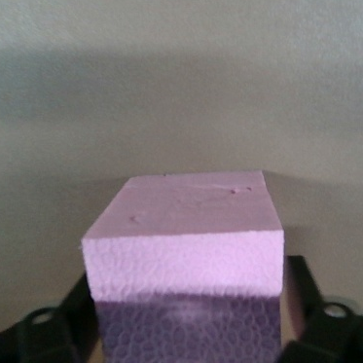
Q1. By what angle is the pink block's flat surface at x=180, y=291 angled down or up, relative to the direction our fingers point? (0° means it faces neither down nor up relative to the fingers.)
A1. Down by 4 deg

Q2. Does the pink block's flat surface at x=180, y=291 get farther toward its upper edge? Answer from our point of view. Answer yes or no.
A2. No

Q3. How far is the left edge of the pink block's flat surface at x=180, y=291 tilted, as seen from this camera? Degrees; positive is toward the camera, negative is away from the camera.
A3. -5

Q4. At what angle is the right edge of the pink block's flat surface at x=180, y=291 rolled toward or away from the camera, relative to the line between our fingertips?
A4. Away by 1 deg

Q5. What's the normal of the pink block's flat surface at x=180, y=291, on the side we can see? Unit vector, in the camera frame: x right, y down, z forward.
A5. x=-0.08, y=0.31, z=-0.95

